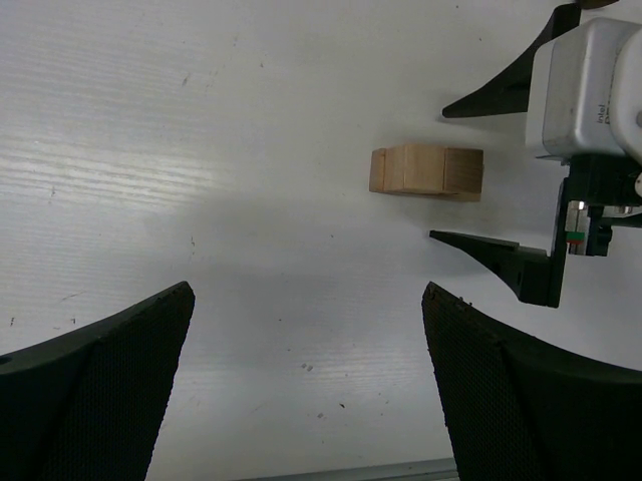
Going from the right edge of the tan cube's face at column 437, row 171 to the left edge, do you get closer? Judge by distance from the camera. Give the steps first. Normal (right, down, forward): (0.30, 0.07, -0.95)
Result: Yes.
